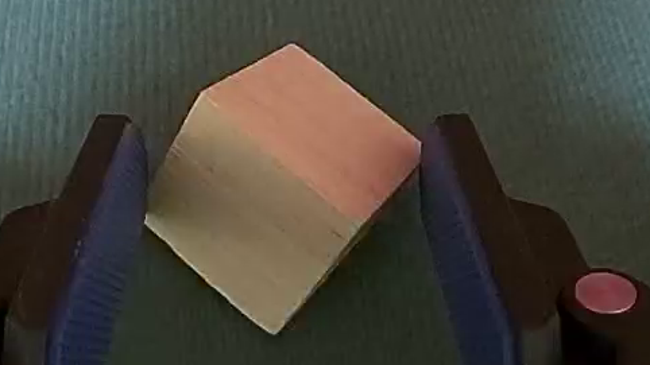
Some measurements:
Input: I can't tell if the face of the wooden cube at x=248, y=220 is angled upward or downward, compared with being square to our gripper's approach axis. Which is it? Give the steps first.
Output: Normal (right, down, forward): x=-0.41, y=0.38, z=-0.83
Fingers: x=-0.05, y=-0.55, z=0.83
Result: up
